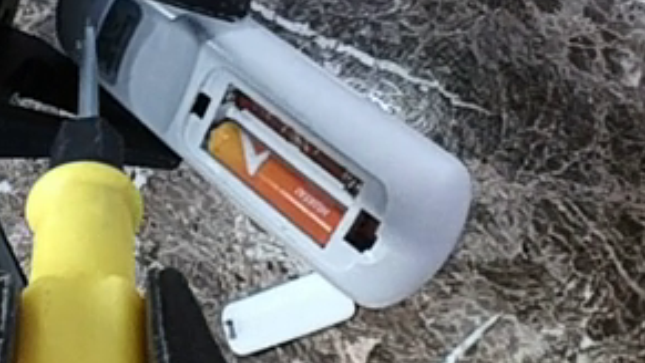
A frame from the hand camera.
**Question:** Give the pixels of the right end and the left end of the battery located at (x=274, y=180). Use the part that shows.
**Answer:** (x=335, y=232) and (x=213, y=128)

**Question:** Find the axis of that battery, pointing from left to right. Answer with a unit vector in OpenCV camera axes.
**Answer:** [0.74, 0.61, -0.28]

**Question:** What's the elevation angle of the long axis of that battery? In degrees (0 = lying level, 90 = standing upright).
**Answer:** 8°

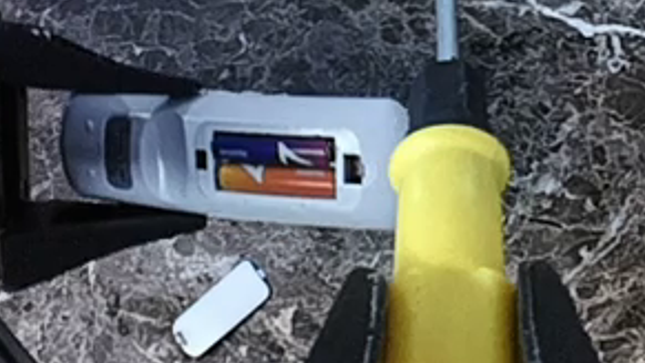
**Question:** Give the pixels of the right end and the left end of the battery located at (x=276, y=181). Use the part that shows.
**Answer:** (x=336, y=185) and (x=217, y=175)

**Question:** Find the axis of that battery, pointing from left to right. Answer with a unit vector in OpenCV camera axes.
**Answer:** [0.94, 0.05, -0.33]

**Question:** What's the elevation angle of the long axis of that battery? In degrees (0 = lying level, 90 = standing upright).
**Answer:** 12°

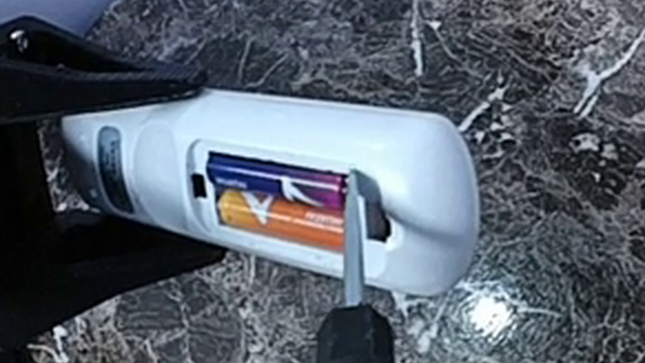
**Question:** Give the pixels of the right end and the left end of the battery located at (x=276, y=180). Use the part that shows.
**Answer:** (x=345, y=192) and (x=206, y=168)

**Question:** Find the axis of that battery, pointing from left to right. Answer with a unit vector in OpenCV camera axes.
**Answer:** [0.82, 0.13, -0.56]

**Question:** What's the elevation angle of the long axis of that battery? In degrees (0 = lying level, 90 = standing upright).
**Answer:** 2°

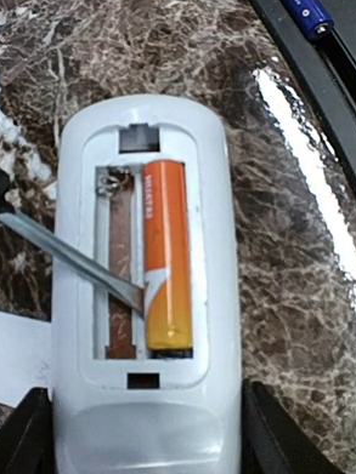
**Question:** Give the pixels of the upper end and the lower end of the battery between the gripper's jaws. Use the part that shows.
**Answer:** (x=162, y=160) and (x=172, y=357)

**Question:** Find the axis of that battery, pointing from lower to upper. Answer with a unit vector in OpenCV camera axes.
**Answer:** [-0.06, -0.97, 0.25]

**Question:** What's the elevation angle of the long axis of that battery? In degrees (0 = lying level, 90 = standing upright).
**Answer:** 4°

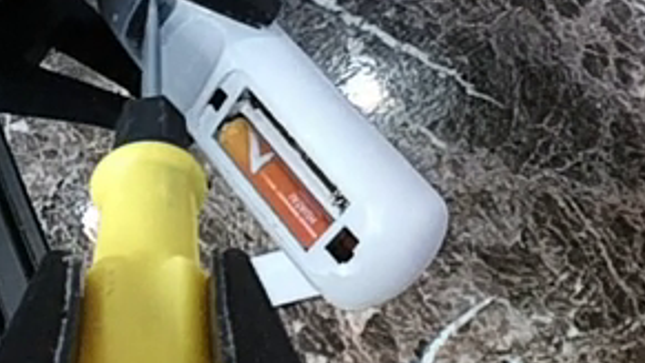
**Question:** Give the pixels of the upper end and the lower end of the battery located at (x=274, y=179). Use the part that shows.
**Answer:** (x=227, y=121) and (x=321, y=238)

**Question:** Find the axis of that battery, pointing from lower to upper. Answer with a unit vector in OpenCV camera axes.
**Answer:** [-0.62, -0.75, 0.22]

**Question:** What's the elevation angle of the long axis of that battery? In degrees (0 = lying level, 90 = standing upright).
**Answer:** 9°

